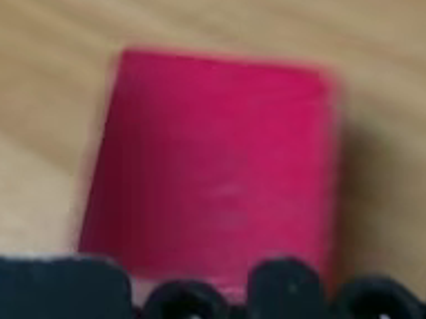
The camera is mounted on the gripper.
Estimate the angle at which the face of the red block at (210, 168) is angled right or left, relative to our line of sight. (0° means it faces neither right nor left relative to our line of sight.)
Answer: left by 8 deg
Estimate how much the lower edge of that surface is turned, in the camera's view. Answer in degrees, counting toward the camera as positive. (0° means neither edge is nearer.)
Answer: 20
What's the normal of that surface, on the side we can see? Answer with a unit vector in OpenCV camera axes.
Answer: x=-0.12, y=-0.35, z=-0.93
